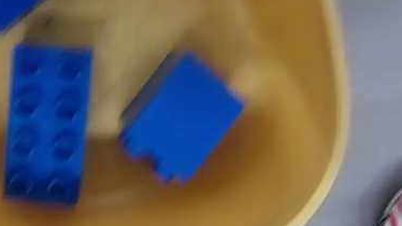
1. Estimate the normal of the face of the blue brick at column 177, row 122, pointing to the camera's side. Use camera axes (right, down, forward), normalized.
(0.30, 0.07, -0.95)
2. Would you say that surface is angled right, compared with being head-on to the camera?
Yes.
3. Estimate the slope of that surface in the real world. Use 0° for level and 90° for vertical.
5°.
